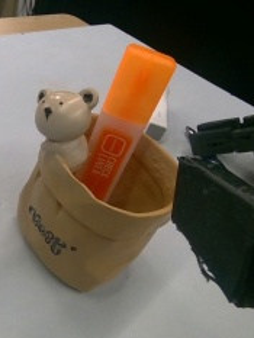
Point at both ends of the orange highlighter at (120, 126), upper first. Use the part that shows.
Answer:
(154, 50) and (89, 195)
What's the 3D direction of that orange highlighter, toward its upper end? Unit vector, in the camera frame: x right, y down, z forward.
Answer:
x=0.39, y=-0.80, z=-0.46
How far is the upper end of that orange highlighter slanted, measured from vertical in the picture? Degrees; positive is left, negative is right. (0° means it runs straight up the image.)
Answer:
-24
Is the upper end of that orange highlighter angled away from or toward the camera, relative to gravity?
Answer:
Away.
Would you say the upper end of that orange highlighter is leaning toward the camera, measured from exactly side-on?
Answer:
Yes.
